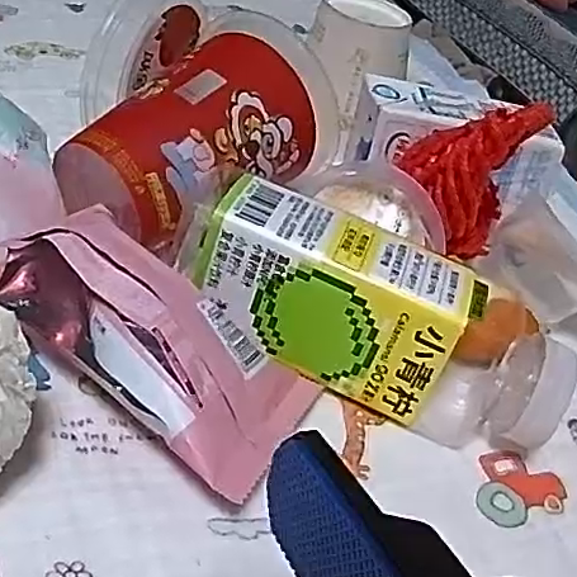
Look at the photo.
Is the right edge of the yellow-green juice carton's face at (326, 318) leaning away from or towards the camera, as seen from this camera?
towards
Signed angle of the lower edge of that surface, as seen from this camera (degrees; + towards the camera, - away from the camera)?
-31
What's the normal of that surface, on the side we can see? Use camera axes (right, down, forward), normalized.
[-0.27, 0.46, -0.84]
